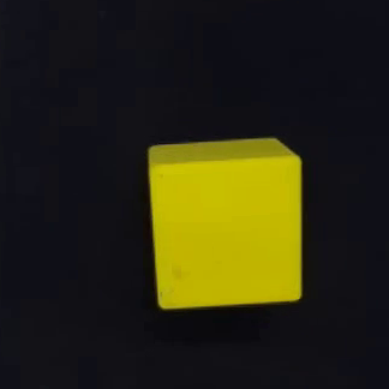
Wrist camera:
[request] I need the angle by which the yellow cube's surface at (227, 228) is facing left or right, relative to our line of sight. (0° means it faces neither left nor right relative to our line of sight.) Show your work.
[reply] Normal (right, down, forward): x=0.06, y=0.18, z=-0.98
Result: right by 5 deg
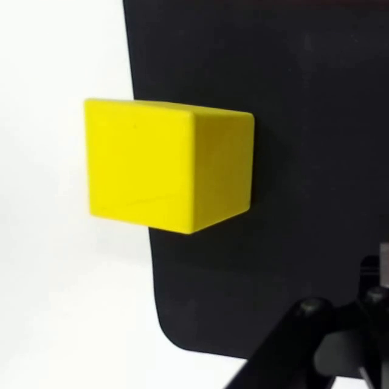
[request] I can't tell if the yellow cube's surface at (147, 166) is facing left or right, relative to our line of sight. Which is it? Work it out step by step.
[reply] Normal (right, down, forward): x=-0.56, y=0.18, z=-0.81
Result: left
